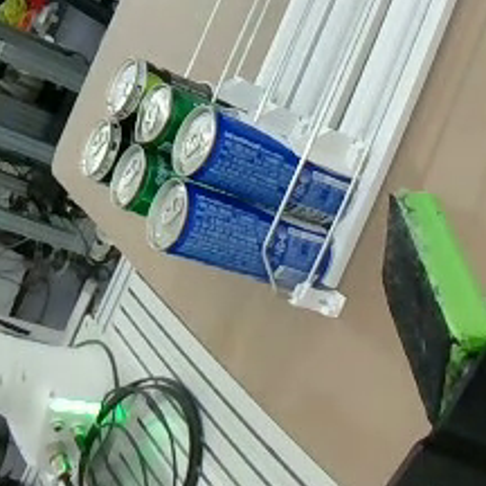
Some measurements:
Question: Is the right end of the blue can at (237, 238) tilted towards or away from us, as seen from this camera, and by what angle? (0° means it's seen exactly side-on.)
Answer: 30° away

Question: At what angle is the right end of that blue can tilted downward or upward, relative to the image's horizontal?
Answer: 18° down

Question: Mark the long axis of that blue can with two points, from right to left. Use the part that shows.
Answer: (326, 267) and (149, 208)

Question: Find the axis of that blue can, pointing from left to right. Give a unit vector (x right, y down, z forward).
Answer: [0.82, 0.28, 0.49]

